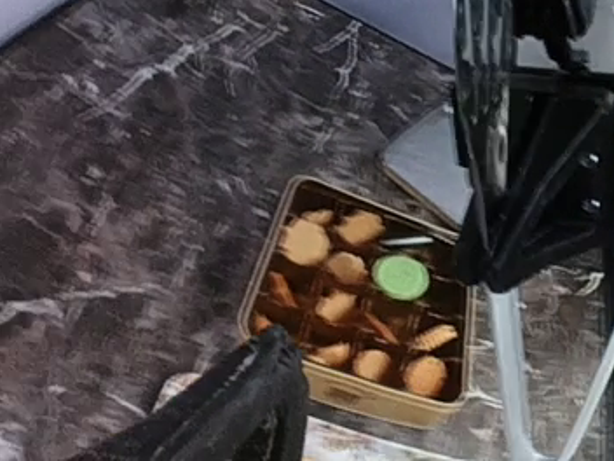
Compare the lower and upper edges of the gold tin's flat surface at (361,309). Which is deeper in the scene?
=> the upper edge
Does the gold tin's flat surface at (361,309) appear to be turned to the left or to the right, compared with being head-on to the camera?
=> to the right
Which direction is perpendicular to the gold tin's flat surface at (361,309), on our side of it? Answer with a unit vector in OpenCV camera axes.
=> (0.18, -0.52, -0.84)
